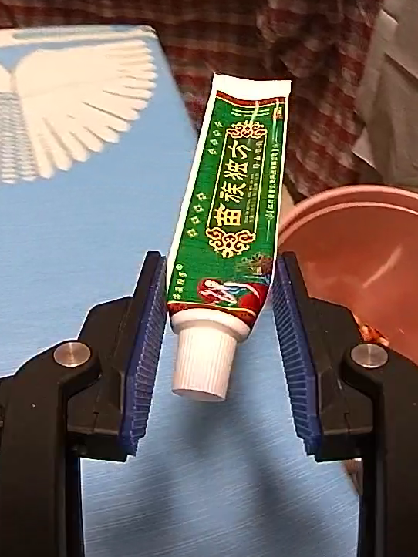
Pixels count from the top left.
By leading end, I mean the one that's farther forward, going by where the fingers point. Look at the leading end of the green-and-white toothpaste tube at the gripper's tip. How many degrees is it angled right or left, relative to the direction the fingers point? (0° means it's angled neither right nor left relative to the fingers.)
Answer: Right by 11 degrees.
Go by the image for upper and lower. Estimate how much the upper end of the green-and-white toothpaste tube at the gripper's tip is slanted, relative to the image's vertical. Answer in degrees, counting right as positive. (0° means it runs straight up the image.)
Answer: 10
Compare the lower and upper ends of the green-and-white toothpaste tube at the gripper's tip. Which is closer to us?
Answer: The lower end.
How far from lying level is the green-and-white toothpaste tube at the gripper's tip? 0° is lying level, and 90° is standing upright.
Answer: 6 degrees.
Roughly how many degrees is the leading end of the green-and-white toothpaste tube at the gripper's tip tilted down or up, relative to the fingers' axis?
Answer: Up by 32 degrees.
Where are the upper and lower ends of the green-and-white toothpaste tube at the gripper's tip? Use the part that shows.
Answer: (256, 75) and (197, 399)
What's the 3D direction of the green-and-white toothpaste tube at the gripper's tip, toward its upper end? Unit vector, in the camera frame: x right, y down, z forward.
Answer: (0.17, -0.88, 0.44)
